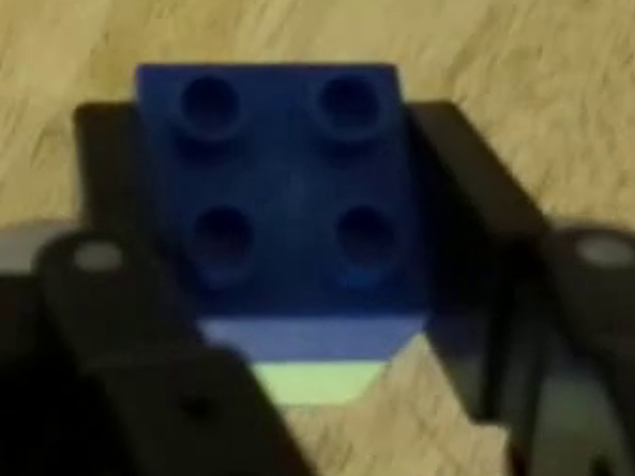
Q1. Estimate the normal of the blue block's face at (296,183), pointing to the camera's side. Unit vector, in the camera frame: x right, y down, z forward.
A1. [0.24, -0.26, -0.94]

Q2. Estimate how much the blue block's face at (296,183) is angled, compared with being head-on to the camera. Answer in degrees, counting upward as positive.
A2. 17

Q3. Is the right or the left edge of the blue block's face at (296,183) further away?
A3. Right

